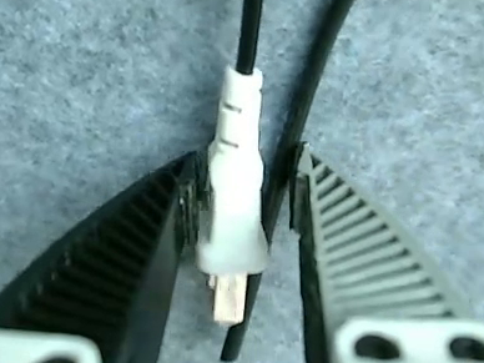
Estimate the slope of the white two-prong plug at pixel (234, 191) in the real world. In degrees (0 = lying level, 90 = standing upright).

11 degrees

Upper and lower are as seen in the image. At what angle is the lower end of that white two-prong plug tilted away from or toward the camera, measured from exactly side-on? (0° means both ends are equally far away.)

19 degrees away

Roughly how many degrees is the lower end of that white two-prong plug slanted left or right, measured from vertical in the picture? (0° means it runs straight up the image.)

3 degrees left

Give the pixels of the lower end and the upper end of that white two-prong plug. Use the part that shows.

(226, 323) and (241, 68)

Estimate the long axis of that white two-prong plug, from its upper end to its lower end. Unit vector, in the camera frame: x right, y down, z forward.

[-0.06, 0.95, 0.30]

